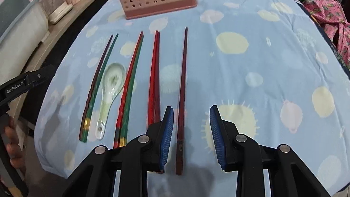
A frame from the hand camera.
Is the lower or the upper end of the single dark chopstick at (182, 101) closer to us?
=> lower
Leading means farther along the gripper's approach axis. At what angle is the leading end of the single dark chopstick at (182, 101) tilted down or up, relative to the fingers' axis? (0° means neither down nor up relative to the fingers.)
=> 39° up
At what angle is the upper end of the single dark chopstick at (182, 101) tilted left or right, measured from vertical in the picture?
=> 3° right
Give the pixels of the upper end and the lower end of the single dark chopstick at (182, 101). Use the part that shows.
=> (186, 27) and (179, 175)
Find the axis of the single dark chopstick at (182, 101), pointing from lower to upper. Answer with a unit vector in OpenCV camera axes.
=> [0.07, -0.89, 0.44]
